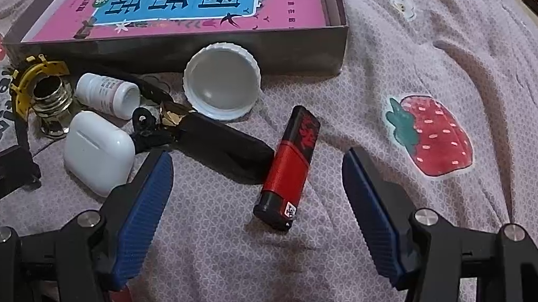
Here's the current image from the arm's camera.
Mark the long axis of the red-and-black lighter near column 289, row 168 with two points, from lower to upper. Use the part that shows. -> column 270, row 229 and column 308, row 107
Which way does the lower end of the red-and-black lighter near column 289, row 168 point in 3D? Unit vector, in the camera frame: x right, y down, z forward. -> (-0.28, 0.77, -0.57)
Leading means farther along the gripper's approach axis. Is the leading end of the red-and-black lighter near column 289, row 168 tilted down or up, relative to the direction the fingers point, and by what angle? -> Up by 25 degrees.
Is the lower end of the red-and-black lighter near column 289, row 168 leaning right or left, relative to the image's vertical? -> Left.
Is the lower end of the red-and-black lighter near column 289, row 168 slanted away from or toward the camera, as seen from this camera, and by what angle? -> Toward by 34 degrees.
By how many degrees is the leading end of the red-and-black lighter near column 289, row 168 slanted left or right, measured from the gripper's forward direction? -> Right by 19 degrees.
